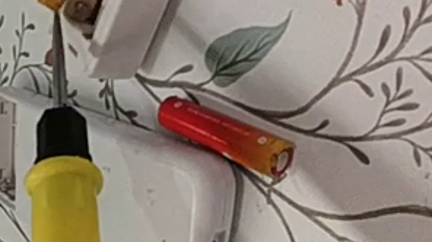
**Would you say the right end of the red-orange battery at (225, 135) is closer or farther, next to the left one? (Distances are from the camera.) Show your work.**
Ends: right (290, 164); left (159, 107)
Axis, left to right (right, down, forward): (0.76, 0.31, -0.57)
Result: closer

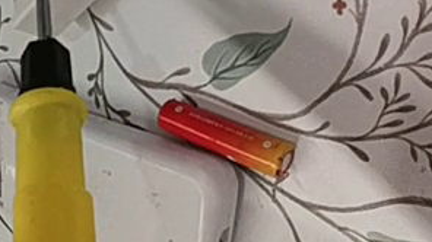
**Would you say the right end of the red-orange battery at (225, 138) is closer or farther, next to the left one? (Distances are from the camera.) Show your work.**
Ends: right (290, 165); left (160, 110)
Axis, left to right (right, down, forward): (0.83, 0.35, -0.43)
Result: closer

